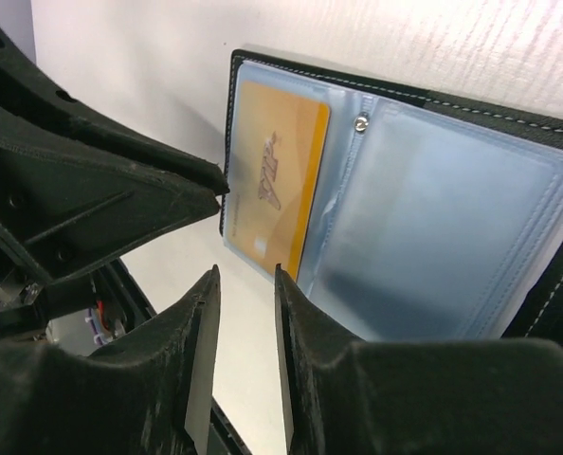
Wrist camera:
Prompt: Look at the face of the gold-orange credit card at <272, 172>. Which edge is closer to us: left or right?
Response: The right edge.

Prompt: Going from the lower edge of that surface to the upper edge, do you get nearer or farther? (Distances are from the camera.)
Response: Nearer.

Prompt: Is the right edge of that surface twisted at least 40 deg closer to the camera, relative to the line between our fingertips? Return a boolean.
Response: True

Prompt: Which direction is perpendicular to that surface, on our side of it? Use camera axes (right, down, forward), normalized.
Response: (-0.73, 0.21, -0.65)

